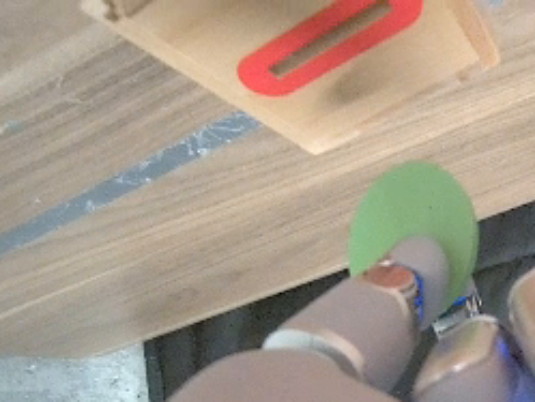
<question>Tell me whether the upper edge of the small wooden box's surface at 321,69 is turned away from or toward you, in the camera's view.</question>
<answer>Toward me</answer>
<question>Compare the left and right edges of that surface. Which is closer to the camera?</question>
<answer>The left edge</answer>
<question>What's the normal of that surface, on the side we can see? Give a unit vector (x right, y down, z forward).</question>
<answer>[0.14, 0.88, -0.45]</answer>
